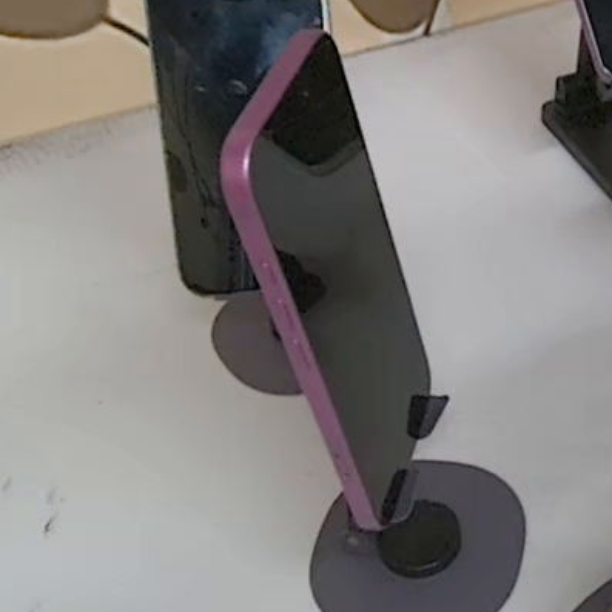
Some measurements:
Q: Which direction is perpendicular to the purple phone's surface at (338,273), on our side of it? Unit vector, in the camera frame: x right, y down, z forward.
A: (0.90, 0.00, -0.43)
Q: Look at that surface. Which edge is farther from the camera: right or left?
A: right
